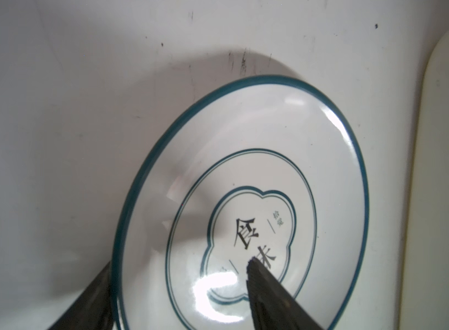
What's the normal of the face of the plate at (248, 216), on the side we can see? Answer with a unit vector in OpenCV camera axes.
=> x=0.54, y=0.15, z=-0.83
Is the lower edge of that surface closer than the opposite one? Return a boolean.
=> False
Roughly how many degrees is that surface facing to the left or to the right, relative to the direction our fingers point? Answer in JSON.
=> {"direction": "right", "degrees": 21}
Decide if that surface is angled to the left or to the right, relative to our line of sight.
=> Right.
